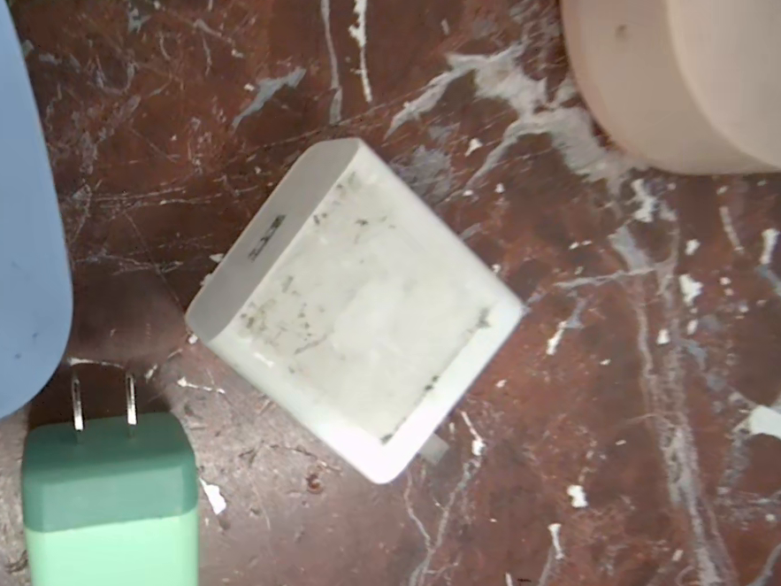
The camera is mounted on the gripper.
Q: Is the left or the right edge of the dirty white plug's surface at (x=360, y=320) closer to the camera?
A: Left
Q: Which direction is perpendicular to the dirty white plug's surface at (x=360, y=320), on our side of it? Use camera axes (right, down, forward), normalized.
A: (0.50, 0.19, -0.85)
